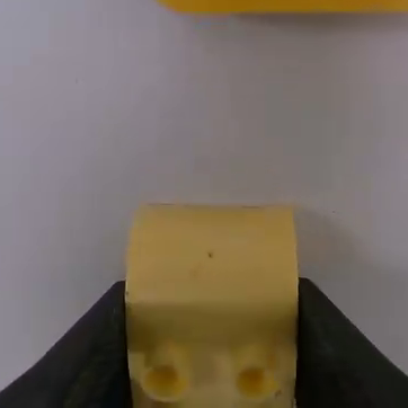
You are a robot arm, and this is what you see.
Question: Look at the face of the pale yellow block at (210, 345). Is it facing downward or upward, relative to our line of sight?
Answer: downward

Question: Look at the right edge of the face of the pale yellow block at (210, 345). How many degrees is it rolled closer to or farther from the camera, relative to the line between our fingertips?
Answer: 3 degrees closer to the camera

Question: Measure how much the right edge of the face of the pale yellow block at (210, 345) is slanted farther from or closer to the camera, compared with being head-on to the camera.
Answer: 4 degrees closer to the camera

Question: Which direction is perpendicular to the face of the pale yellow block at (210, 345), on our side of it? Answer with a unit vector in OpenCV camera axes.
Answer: [-0.08, 0.25, -0.96]

